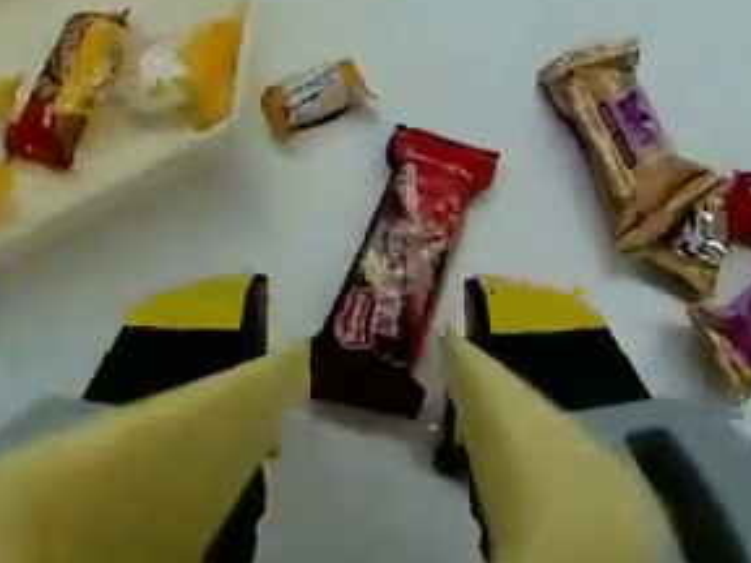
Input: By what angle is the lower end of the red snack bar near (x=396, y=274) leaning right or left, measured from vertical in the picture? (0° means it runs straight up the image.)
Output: 22 deg left
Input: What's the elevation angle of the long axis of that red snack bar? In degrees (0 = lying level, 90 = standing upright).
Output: 5 deg
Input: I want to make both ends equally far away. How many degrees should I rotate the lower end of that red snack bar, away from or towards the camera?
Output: turn it 26 deg away from the camera
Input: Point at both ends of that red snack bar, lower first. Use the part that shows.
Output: (x=339, y=407) and (x=448, y=137)
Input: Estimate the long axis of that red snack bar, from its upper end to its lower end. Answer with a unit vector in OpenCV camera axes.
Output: (-0.35, 0.85, -0.39)
